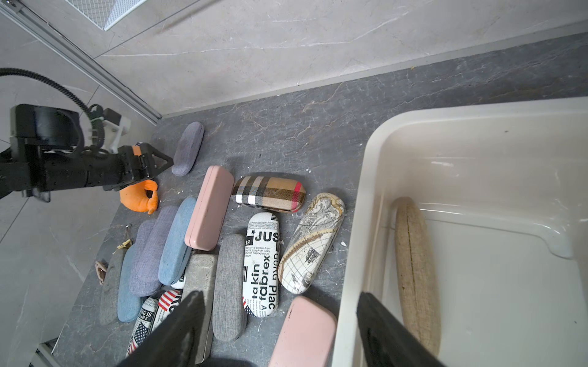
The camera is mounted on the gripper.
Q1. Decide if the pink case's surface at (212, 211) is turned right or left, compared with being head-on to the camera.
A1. Right

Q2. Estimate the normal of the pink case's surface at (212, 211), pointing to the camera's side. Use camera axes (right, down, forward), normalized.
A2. (0.94, 0.05, -0.34)

